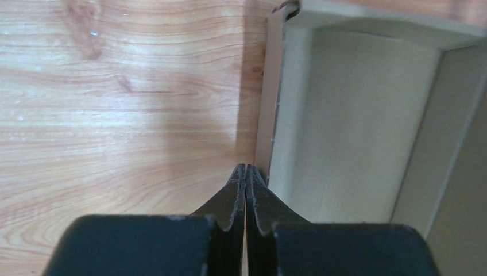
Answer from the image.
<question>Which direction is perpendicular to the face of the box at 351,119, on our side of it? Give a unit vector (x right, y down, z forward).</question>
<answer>x=0.20, y=0.29, z=-0.94</answer>
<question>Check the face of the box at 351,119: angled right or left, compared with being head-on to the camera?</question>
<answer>Right.</answer>
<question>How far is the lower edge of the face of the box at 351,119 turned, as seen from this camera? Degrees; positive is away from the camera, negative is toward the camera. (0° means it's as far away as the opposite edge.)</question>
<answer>16</answer>
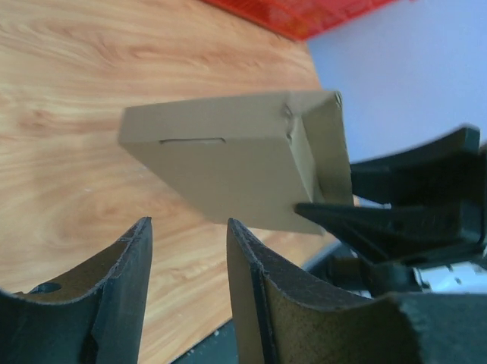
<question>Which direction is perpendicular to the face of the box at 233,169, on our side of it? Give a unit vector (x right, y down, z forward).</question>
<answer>x=-0.23, y=0.89, z=-0.39</answer>
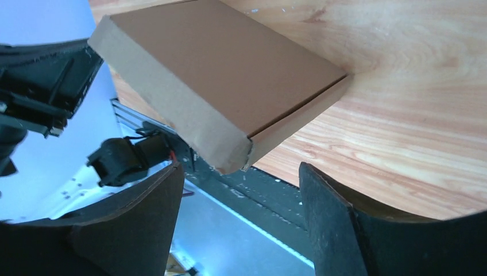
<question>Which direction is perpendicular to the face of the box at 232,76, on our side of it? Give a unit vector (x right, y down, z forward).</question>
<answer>x=0.16, y=-0.66, z=-0.73</answer>
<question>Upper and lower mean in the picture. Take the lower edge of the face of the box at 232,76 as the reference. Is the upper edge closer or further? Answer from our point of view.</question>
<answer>Further.</answer>
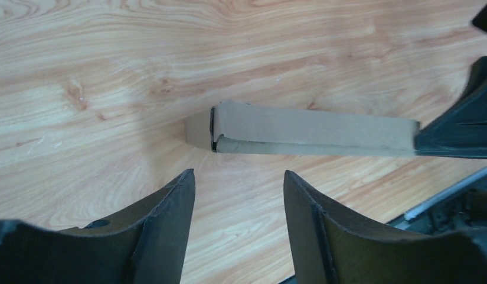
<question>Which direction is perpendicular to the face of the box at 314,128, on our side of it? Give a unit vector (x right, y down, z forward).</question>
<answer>x=0.37, y=-0.19, z=-0.91</answer>
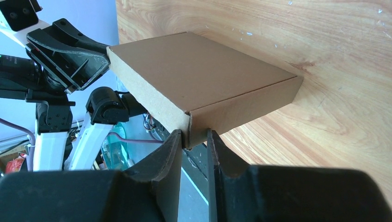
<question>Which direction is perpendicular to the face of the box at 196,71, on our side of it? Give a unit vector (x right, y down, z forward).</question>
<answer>x=0.04, y=-0.82, z=-0.57</answer>
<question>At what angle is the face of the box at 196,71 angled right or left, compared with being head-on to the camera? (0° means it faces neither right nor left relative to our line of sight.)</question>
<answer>6° right.</answer>
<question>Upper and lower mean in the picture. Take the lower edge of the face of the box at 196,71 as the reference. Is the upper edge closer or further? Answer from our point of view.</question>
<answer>Further.</answer>
